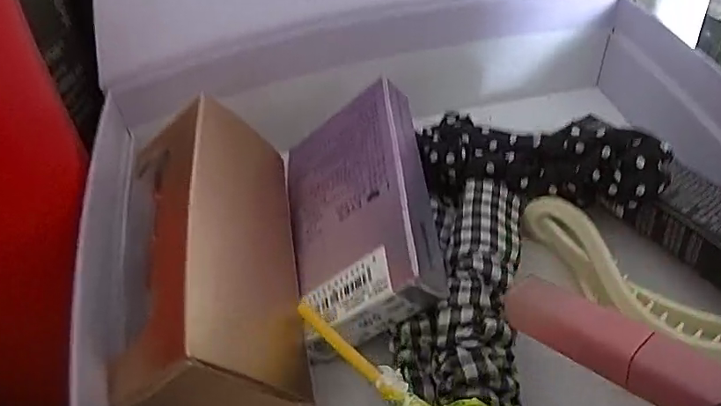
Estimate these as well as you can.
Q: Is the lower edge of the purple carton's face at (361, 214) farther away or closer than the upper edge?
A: Closer.
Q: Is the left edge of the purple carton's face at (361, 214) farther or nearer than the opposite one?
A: Farther.
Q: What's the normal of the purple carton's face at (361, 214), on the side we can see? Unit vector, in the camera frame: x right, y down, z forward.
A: [-0.65, -0.48, -0.59]
